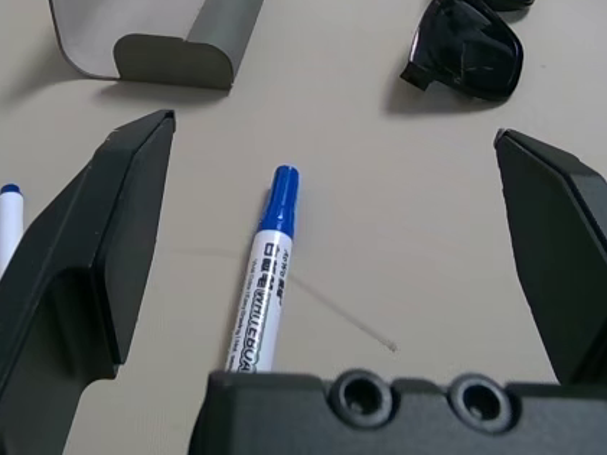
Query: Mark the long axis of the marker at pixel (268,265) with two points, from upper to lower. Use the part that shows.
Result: (287,166) and (247,374)
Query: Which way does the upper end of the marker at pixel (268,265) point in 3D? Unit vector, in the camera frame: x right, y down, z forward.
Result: x=0.13, y=-0.81, z=0.58
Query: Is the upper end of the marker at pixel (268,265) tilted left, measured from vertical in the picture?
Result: No
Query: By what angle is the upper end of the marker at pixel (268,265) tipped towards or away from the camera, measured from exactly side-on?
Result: Away from the camera by 32 deg
